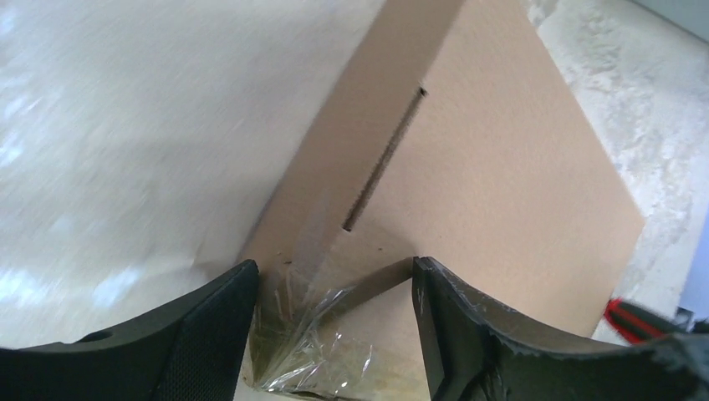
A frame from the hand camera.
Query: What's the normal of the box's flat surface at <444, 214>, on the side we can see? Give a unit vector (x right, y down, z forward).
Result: (0.53, 0.18, -0.83)
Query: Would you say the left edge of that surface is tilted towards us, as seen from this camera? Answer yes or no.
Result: Yes.
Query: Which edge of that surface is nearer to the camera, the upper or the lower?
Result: Upper.
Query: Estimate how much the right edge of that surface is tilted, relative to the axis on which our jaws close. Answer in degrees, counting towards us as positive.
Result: -32
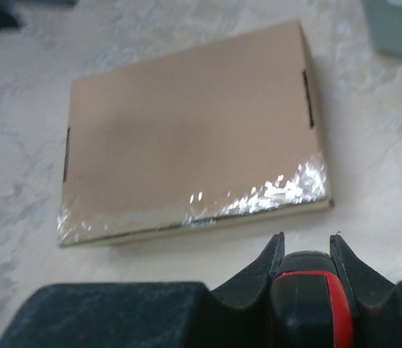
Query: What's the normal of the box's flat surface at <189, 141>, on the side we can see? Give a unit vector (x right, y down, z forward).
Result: (-0.50, -0.26, -0.83)
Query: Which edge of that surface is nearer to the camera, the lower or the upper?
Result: Lower.
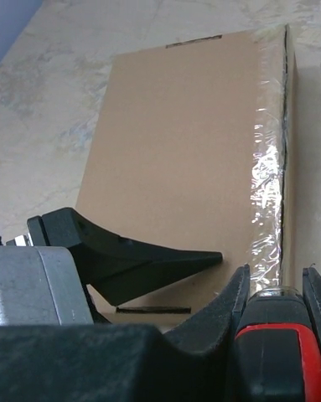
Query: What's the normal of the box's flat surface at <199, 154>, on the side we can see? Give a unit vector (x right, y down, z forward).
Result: (-0.50, -0.38, -0.77)
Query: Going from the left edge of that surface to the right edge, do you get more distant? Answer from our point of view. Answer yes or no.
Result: No.
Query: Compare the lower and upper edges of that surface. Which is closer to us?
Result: Lower.
